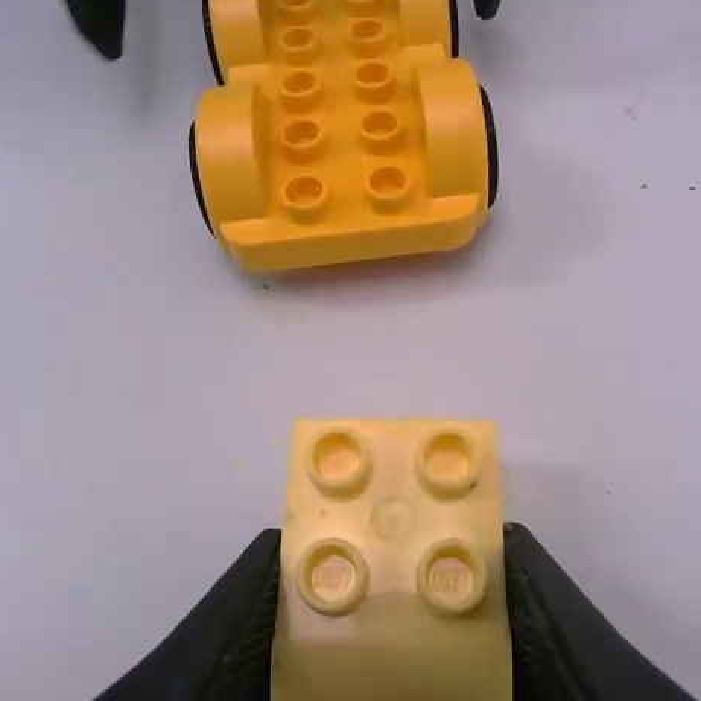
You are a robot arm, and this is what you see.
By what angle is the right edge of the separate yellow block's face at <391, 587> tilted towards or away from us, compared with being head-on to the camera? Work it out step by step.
Normal (right, down, forward): x=-0.06, y=-0.39, z=-0.92
Result: 0°.

